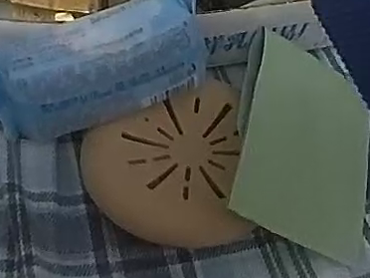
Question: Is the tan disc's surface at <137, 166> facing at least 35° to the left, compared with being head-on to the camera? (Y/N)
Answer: N

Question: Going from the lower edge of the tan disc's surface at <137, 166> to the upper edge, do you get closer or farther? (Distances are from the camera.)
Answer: Farther

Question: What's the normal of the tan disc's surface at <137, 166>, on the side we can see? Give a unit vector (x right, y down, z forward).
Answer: x=0.24, y=-0.60, z=-0.76

